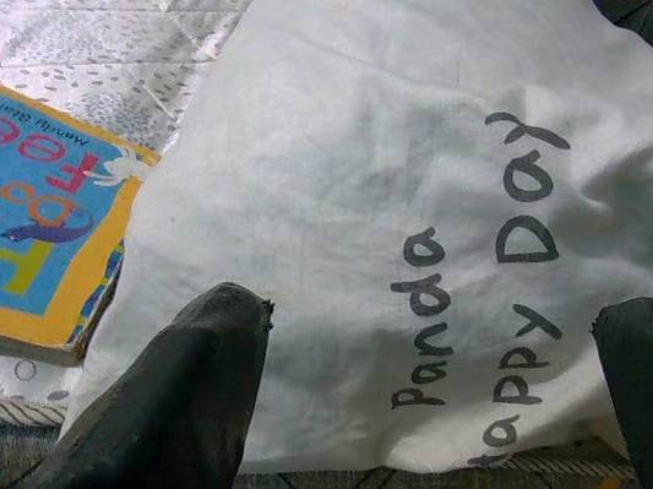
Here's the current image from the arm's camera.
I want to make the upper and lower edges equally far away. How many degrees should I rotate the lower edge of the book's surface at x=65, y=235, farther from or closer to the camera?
turn it 47° farther from the camera
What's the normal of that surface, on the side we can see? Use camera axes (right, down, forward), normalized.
x=0.27, y=-0.73, z=-0.63
